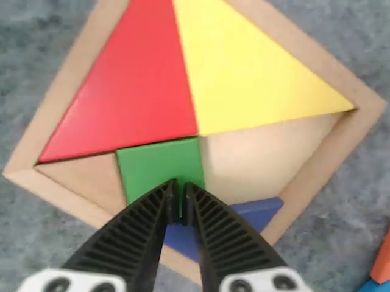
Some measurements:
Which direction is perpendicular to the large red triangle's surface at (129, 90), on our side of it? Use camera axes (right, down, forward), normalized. [0.05, 0.21, -0.98]
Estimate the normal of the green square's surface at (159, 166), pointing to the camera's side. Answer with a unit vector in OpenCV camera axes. [0.07, 0.24, -0.97]
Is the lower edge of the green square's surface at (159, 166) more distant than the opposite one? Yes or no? yes
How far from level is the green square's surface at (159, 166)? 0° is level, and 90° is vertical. 1°
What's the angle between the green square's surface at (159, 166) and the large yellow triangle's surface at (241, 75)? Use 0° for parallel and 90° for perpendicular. 1°
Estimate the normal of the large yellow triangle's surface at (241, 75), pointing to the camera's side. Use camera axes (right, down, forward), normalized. [0.07, 0.22, -0.97]
